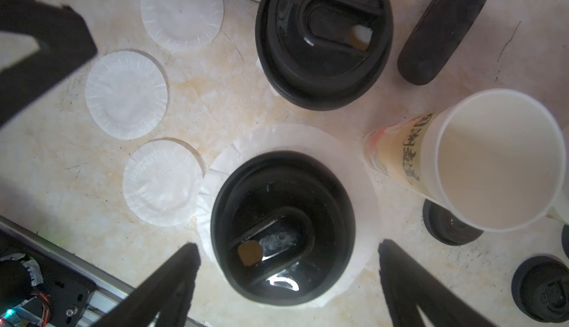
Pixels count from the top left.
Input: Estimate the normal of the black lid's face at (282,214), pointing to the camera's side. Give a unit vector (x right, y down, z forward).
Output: (0.00, 0.10, -1.00)
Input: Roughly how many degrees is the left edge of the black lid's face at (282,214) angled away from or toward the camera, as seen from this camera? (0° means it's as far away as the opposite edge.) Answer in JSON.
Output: {"direction": "away", "degrees": 1}
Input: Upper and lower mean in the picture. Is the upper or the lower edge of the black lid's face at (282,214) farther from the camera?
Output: lower
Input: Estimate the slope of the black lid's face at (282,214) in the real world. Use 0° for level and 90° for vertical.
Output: 0°
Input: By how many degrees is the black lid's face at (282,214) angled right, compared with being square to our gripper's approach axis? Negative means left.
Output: 1
